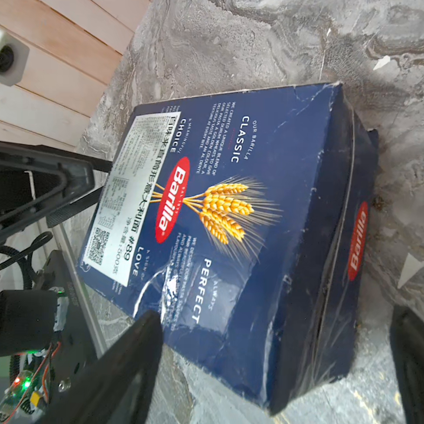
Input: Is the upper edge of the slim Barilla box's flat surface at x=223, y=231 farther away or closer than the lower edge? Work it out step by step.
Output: Normal (right, down, forward): (-0.70, -0.26, -0.67)
Result: farther away
